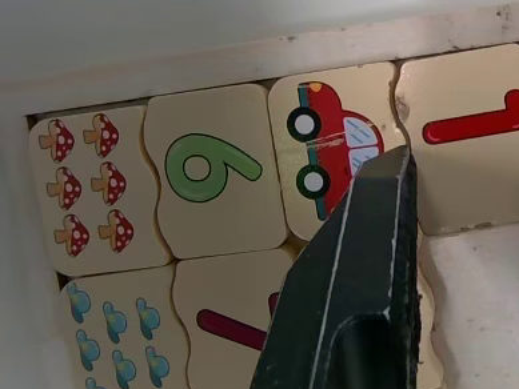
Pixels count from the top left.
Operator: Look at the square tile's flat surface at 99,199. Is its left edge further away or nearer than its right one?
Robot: Further away.
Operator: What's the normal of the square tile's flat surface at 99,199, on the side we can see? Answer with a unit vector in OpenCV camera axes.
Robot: (-0.40, 0.18, -0.90)
